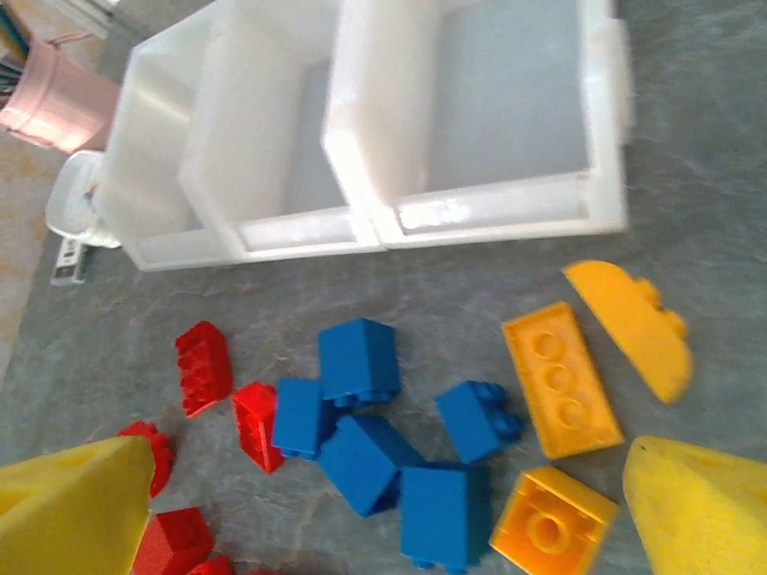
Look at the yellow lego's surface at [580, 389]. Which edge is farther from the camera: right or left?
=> The left edge.
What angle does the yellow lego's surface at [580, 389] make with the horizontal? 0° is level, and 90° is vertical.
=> 1°.
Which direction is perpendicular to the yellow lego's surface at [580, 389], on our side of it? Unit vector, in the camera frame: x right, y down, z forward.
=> x=-0.55, y=-0.23, z=-0.80
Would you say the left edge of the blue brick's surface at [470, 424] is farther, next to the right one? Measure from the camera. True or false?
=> True.
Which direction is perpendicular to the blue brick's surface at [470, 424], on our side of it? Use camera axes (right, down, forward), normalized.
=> x=-0.54, y=-0.22, z=-0.81
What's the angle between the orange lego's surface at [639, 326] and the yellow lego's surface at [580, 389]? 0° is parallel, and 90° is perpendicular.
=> 1°.
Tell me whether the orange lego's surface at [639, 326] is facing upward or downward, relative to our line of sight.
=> Upward.
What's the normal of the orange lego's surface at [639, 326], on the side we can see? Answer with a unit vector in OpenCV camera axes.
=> x=-0.53, y=-0.23, z=-0.81
